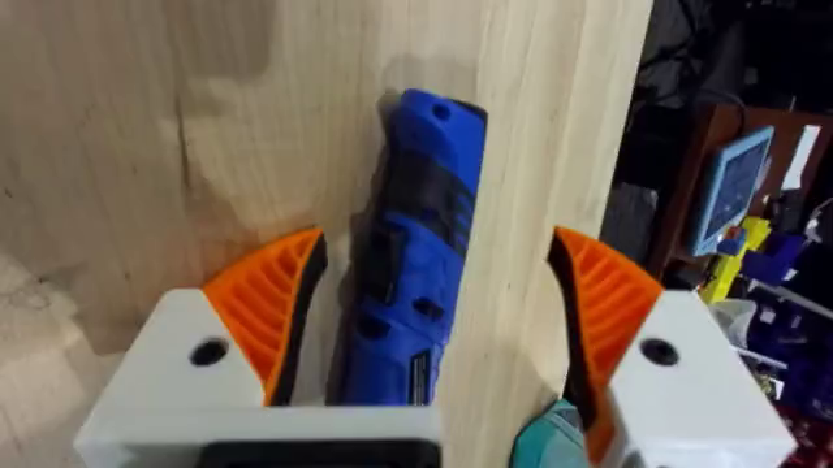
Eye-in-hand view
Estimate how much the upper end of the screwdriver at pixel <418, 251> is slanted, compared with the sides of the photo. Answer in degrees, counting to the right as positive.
11
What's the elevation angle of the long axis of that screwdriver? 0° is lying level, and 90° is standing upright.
11 degrees
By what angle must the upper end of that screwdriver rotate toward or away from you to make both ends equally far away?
Turn it 5 degrees away from me
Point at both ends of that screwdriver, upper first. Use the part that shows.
<448, 96> and <386, 411>
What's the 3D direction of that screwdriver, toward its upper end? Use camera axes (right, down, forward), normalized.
(0.19, -0.98, -0.04)
